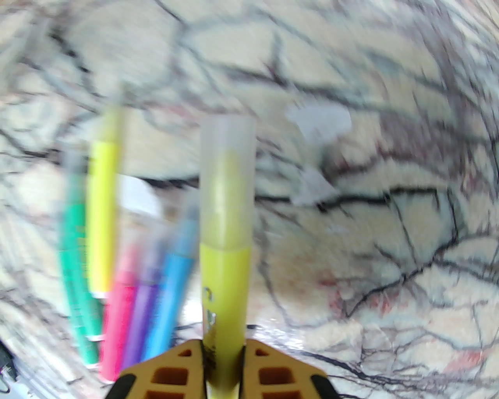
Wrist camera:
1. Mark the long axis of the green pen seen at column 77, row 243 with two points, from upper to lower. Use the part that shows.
column 75, row 142 and column 94, row 341
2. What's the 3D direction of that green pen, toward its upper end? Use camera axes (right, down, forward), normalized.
(-0.07, -1.00, 0.05)
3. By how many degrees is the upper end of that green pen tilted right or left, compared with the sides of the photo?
5 degrees left
